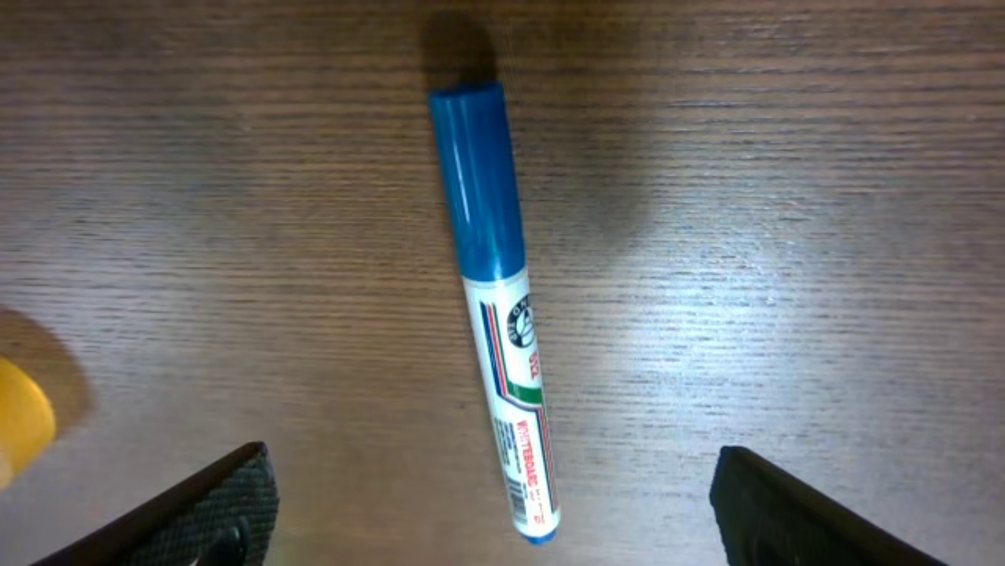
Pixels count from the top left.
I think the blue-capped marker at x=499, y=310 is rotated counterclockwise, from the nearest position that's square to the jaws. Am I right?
yes

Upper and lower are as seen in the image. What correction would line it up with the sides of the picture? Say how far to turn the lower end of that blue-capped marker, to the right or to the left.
turn it 10° left

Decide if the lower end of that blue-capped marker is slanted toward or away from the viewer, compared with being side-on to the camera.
away

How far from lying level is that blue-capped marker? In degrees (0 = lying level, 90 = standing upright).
1°

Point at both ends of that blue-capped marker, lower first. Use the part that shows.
x=540, y=543 and x=460, y=86

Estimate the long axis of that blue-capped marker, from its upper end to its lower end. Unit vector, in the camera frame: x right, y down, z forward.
x=0.14, y=0.85, z=0.51

